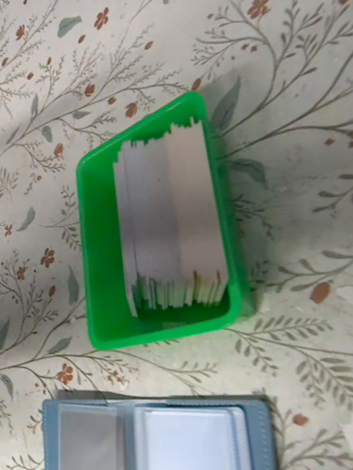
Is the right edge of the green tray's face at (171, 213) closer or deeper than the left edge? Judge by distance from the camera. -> closer
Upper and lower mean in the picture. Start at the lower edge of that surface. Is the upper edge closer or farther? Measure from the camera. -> farther
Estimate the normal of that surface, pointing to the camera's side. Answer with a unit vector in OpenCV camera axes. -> x=-0.51, y=-0.24, z=-0.82
